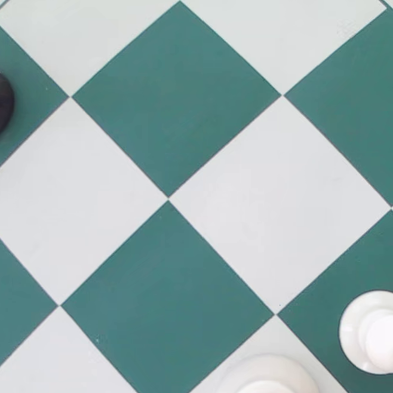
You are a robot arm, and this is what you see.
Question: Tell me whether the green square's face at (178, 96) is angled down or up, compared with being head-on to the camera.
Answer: Up.

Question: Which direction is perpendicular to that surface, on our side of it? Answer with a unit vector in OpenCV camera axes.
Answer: [-0.14, -0.10, -0.98]

